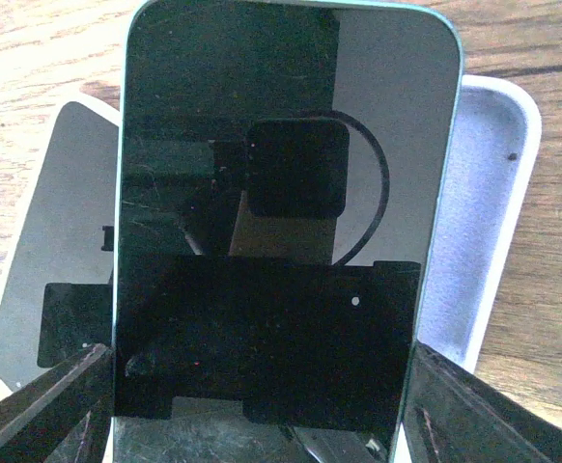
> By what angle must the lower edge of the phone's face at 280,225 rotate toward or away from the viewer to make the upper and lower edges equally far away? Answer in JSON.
{"turn": "toward", "degrees": 8}
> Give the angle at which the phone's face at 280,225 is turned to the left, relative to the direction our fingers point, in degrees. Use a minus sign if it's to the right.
2
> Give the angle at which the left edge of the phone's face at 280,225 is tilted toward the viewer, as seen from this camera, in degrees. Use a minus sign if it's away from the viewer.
2
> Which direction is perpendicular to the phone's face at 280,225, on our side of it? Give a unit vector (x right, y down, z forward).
x=0.03, y=0.15, z=-0.99
